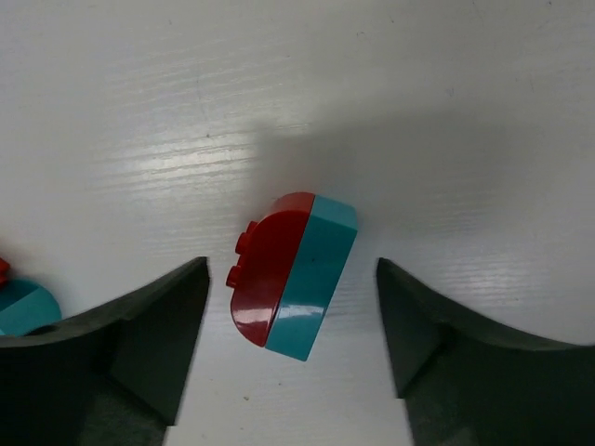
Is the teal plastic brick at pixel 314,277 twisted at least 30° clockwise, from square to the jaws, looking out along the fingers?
no
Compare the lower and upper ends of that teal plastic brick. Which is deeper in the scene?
the lower end
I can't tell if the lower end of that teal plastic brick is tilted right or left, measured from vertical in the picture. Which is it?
left
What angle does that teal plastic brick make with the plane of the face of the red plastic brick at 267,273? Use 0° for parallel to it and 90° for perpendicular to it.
0°
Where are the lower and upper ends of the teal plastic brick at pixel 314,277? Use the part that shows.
285,355 and 342,203
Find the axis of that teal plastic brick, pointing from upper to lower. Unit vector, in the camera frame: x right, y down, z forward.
x=-0.30, y=0.90, z=0.30
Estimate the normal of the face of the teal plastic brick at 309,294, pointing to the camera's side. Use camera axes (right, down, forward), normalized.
x=-0.08, y=0.30, z=-0.95
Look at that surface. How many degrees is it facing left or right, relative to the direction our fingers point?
left by 3°
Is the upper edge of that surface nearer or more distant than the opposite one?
nearer
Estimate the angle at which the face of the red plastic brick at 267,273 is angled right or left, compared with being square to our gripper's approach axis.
left by 10°
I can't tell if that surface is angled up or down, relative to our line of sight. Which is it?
down
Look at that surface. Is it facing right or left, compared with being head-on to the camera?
left
